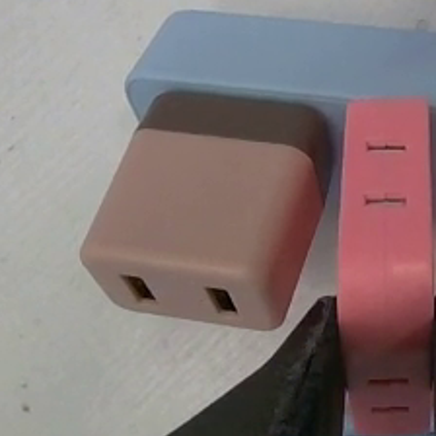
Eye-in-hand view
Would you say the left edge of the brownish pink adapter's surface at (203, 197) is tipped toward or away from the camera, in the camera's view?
Away.
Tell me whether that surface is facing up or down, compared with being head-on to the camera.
Up.
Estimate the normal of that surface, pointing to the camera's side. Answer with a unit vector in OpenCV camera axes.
(-0.21, -0.50, -0.84)
